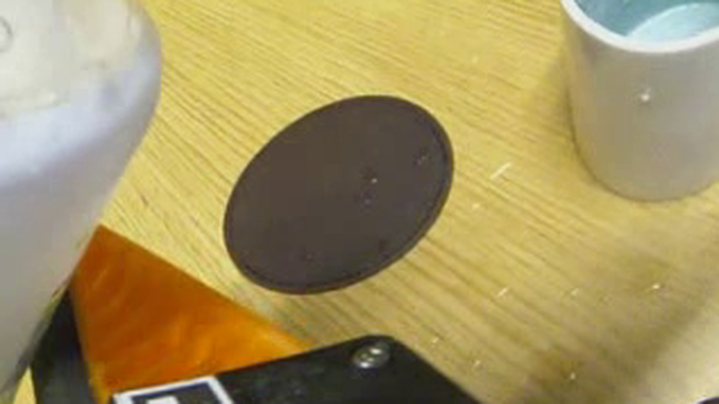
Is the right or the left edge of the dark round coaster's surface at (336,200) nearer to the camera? The right edge
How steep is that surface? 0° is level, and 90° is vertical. 2 deg
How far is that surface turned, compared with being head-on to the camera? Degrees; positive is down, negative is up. -27
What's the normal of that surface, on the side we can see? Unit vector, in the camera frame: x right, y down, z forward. (-0.29, -0.43, -0.86)
